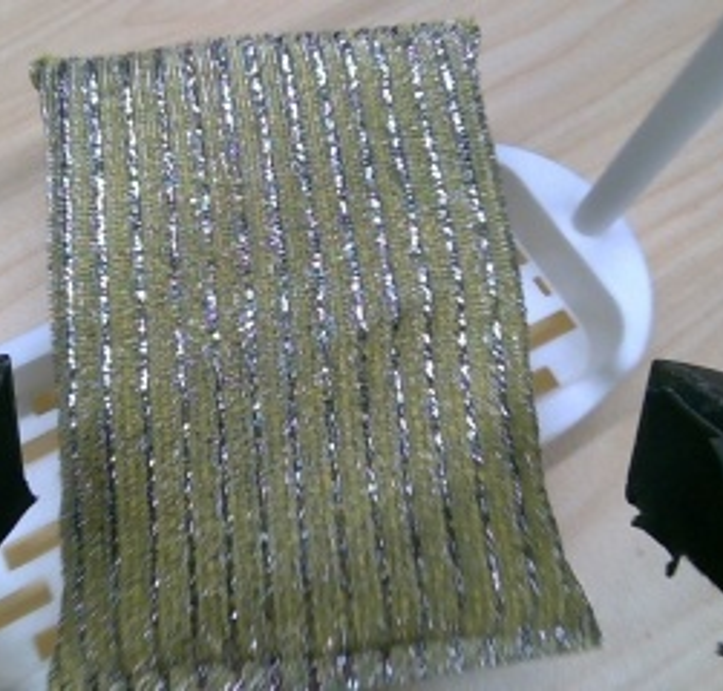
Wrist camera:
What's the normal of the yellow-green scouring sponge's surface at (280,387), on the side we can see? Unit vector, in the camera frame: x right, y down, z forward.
[0.13, -0.26, -0.96]
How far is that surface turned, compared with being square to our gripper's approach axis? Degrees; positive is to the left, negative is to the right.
1
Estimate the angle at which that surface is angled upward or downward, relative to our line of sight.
11° upward
